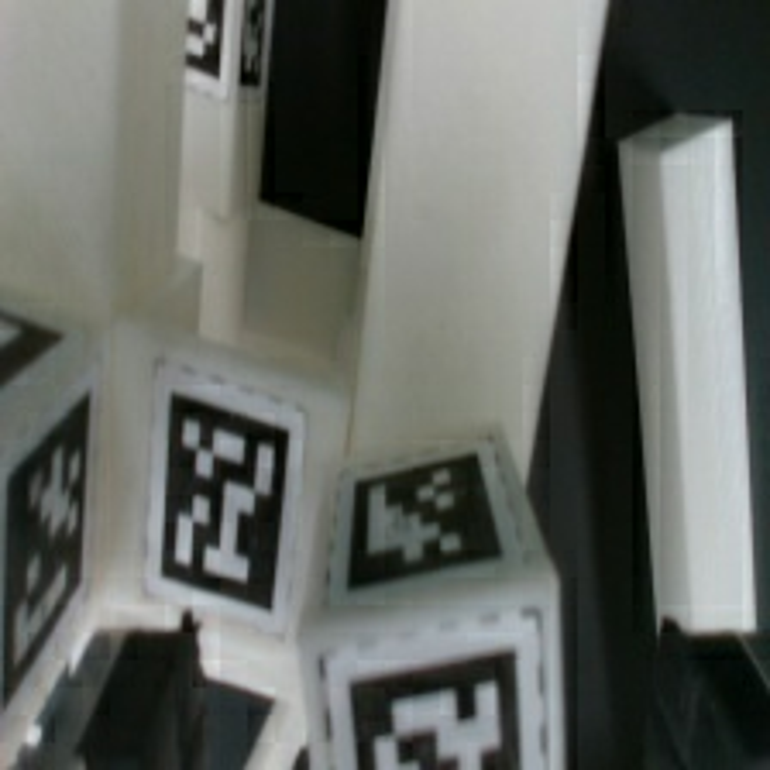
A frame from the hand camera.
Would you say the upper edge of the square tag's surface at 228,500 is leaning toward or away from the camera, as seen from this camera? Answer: Toward the camera
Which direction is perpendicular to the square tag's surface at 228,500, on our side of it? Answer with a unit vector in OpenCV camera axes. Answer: x=0.01, y=0.27, z=-0.96
